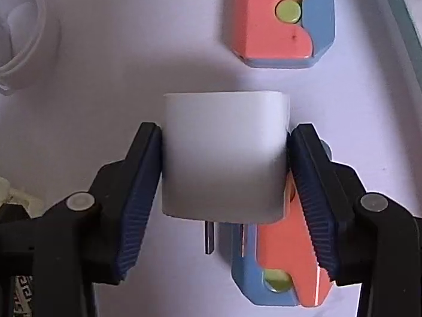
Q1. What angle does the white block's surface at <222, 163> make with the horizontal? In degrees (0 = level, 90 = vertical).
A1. 9°

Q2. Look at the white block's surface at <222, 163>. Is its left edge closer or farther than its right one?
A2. Farther

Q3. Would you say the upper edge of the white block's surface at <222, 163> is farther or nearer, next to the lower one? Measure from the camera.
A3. Nearer

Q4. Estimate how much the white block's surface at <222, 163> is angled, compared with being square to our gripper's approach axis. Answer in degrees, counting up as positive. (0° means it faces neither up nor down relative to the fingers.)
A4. 23

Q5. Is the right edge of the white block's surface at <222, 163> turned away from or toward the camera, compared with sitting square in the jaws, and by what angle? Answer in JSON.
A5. {"direction": "toward", "degrees": 13}

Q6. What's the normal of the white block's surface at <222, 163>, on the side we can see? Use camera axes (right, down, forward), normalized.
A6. (-0.25, 0.19, -0.95)

